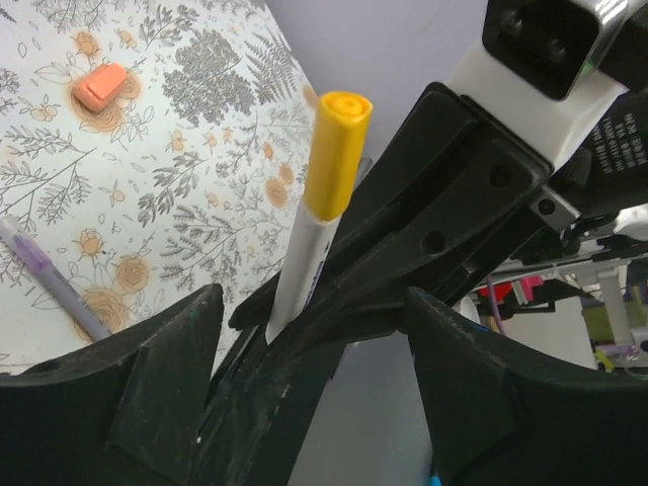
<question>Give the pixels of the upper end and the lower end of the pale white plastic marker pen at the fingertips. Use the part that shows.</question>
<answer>356,94 and 276,344</answer>
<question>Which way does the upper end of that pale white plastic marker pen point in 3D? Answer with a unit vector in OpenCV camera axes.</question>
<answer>(0.23, -0.62, -0.75)</answer>
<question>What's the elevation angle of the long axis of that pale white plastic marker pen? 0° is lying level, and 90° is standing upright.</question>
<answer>47 degrees</answer>
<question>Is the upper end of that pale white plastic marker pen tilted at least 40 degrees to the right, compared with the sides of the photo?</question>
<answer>No</answer>
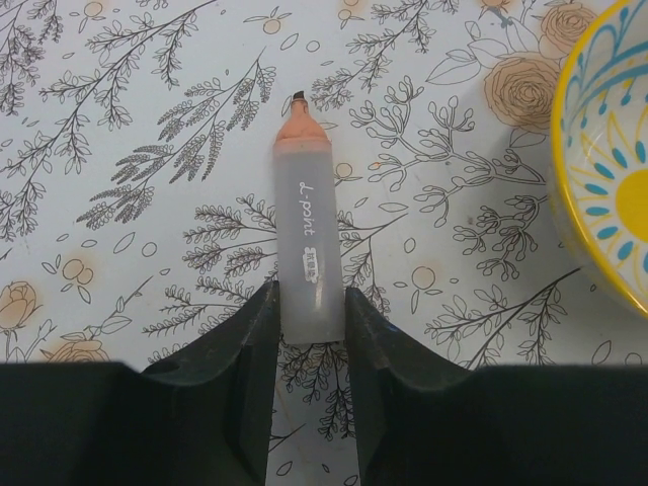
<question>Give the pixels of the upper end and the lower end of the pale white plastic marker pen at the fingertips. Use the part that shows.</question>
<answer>299,92 and 312,342</answer>
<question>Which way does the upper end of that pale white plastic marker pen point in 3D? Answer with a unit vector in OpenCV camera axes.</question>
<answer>(-0.05, -0.99, 0.09)</answer>
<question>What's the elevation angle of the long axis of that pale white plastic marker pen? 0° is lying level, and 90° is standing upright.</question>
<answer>9 degrees</answer>
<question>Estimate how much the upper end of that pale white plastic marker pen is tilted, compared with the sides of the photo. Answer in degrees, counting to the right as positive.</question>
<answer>-3</answer>
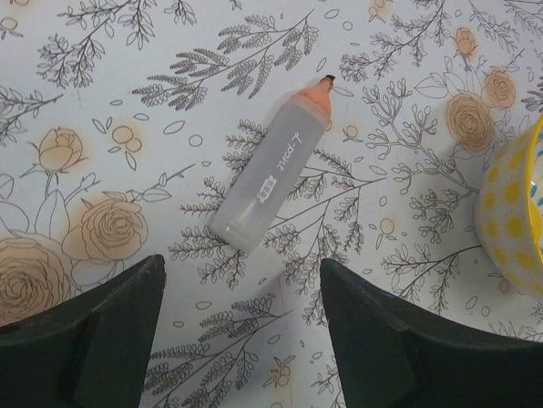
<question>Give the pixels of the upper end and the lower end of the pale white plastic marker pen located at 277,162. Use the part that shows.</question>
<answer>328,73 and 230,244</answer>
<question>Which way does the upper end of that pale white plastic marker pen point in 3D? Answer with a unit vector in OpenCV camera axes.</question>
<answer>(0.47, -0.84, 0.28)</answer>
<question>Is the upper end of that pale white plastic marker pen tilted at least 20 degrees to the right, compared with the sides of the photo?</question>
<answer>Yes</answer>
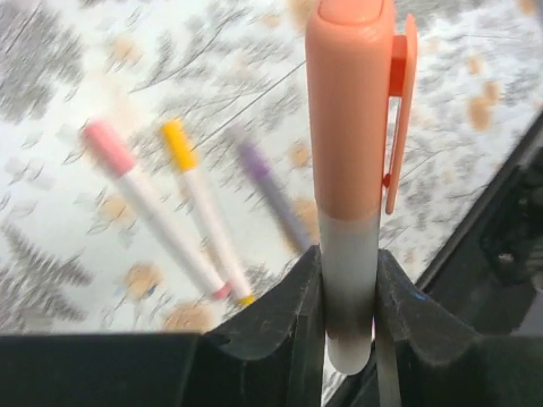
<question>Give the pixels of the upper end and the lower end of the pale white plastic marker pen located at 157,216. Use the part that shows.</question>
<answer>89,123 and 220,300</answer>
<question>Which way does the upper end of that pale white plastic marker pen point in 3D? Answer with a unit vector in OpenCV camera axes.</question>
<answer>(-0.52, -0.82, -0.22)</answer>
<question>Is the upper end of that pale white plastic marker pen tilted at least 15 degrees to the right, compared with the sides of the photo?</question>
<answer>No</answer>
